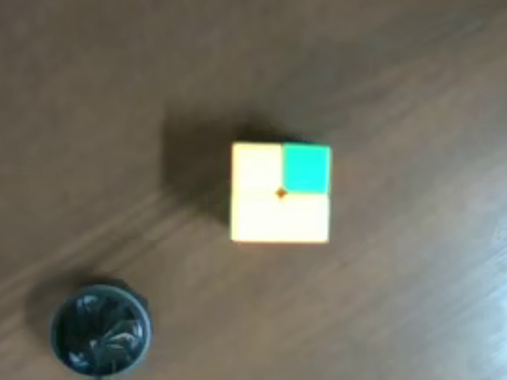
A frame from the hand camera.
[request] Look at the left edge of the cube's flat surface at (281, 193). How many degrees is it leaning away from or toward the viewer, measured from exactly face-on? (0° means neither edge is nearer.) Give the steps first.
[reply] Normal (right, down, forward): x=0.00, y=0.07, z=-1.00
Result: 3 deg toward the viewer
